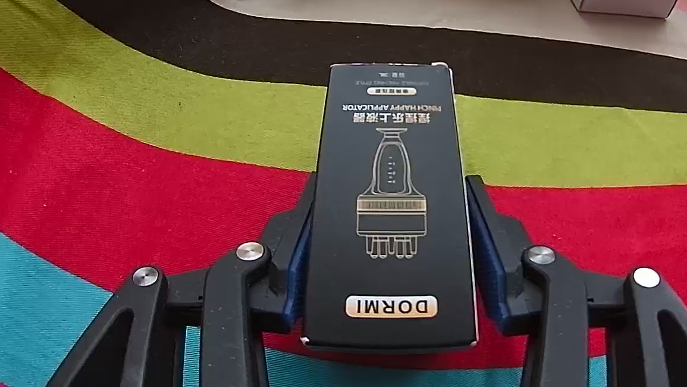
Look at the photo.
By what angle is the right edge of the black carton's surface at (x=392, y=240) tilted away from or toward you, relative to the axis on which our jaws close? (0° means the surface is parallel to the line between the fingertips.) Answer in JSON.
{"direction": "toward", "degrees": 1}
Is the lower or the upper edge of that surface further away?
the upper edge
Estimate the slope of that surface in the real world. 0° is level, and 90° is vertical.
3°
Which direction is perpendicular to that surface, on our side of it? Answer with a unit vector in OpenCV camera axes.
(-0.11, -0.36, -0.93)
